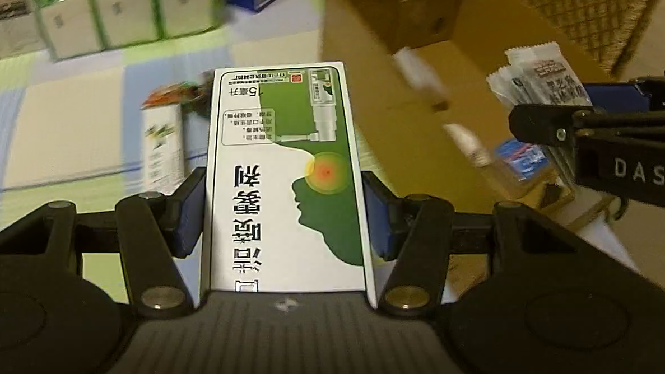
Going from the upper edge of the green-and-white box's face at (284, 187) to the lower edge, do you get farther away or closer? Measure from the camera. closer
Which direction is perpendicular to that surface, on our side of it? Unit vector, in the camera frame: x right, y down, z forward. (0.06, -0.42, -0.90)
